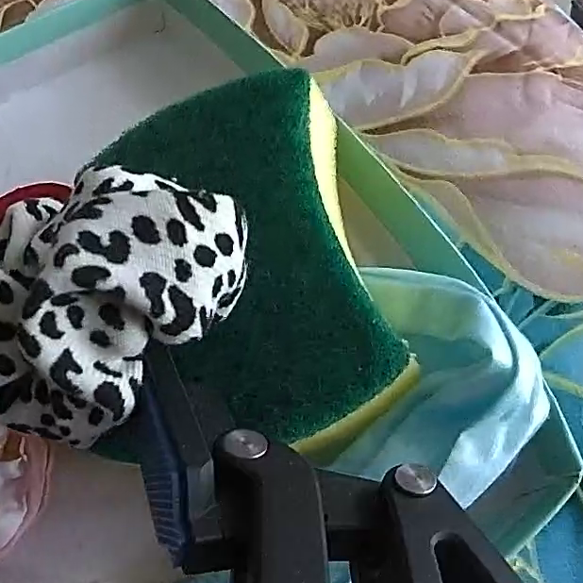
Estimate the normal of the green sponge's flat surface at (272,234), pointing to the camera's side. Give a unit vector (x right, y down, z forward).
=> [-0.15, -0.37, -0.92]
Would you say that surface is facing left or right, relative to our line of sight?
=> Left
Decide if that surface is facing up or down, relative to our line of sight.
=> Up
